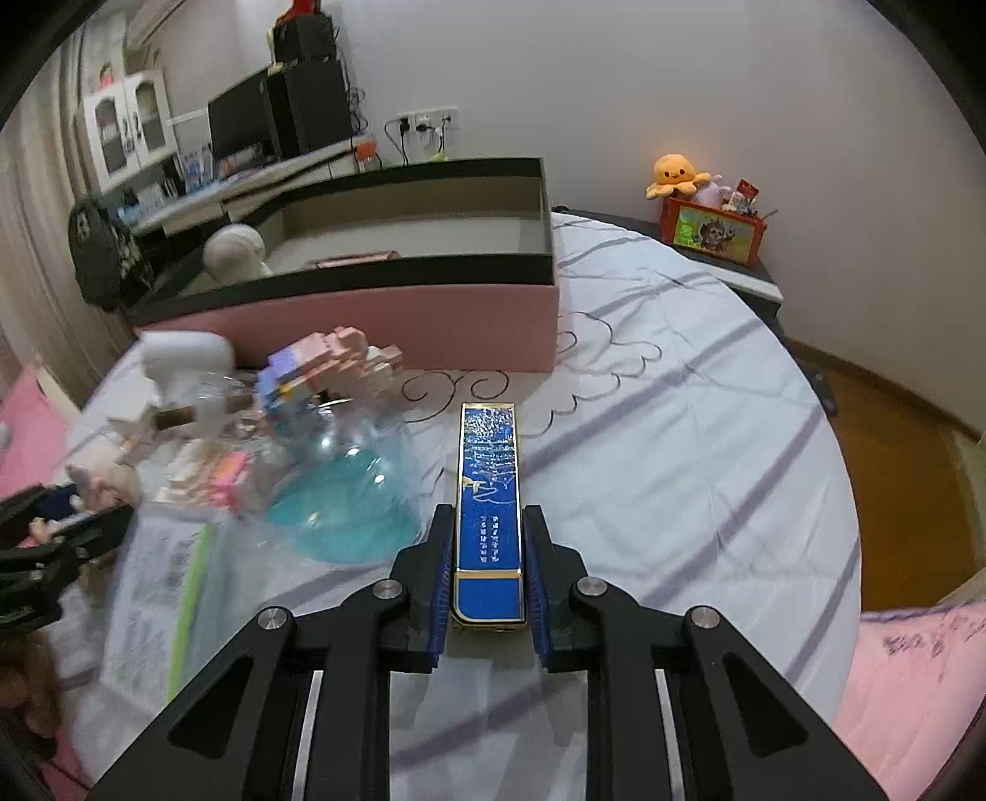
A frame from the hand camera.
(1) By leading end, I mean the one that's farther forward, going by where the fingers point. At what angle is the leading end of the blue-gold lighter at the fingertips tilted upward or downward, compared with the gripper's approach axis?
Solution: Up by 32 deg
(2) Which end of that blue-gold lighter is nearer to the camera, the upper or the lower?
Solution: Lower
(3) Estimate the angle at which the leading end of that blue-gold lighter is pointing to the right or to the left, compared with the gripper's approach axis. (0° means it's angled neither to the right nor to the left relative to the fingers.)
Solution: Right by 1 deg
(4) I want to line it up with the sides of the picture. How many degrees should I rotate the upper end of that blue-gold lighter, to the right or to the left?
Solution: Turn it left by 1 deg
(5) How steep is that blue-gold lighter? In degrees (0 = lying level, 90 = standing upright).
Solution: 3 deg
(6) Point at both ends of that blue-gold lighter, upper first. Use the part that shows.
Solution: (x=489, y=403) and (x=486, y=628)
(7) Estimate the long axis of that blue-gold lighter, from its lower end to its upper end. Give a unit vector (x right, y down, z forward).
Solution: x=0.00, y=-0.69, z=0.73
